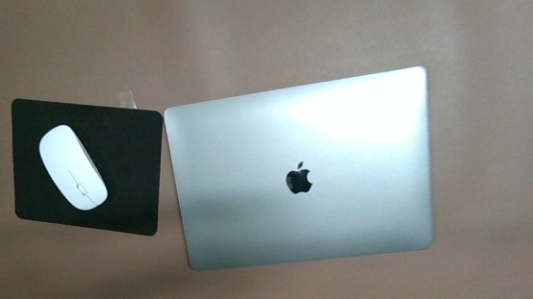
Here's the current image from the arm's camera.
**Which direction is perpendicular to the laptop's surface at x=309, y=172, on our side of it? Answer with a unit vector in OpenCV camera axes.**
x=-0.03, y=0.02, z=-1.00

